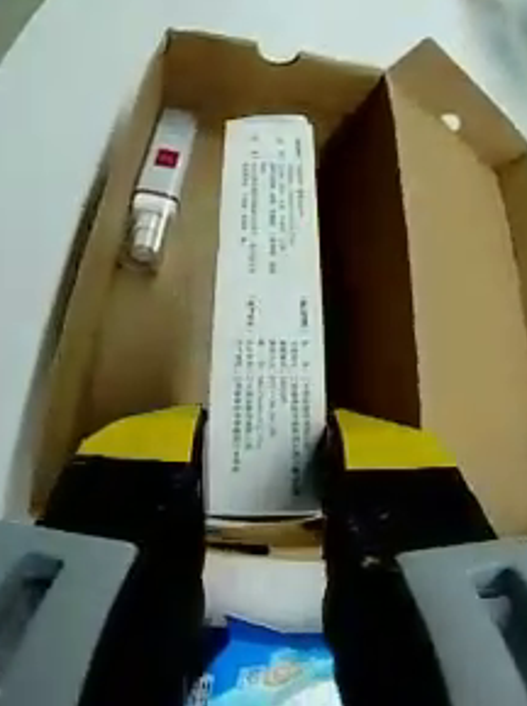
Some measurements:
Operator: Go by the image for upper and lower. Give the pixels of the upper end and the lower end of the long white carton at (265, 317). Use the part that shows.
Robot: (270, 115) and (260, 518)
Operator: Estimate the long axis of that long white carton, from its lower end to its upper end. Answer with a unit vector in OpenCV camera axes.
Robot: x=0.03, y=-0.95, z=0.31
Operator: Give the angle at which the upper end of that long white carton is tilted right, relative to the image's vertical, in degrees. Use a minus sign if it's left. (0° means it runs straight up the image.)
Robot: 1
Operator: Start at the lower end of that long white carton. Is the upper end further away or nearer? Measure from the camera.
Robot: Further away.
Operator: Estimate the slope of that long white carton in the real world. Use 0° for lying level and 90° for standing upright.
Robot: 1 deg.
